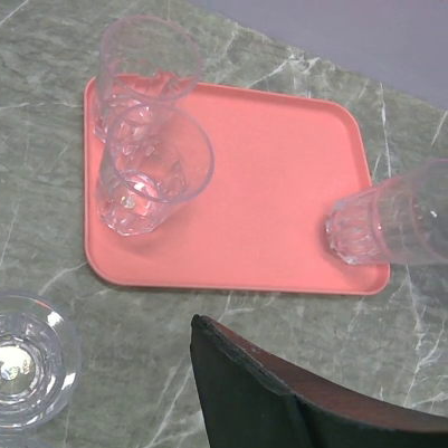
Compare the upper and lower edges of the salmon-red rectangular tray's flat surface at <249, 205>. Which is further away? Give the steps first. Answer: Normal (right, down, forward): x=0.45, y=-0.38, z=-0.81
Result: Upper.
